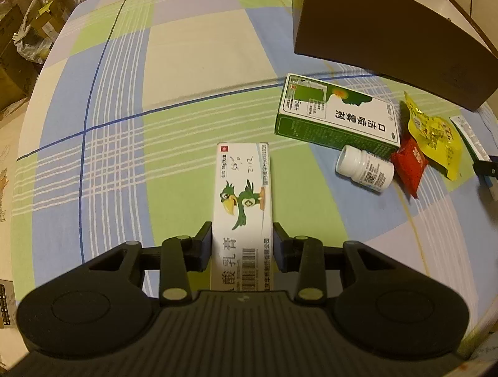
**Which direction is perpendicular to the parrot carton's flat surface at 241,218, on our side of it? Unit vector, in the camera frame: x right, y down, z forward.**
x=0.02, y=-0.31, z=-0.95

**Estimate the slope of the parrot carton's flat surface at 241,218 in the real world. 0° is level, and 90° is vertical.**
1 degree

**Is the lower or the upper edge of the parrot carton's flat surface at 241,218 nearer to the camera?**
the lower edge

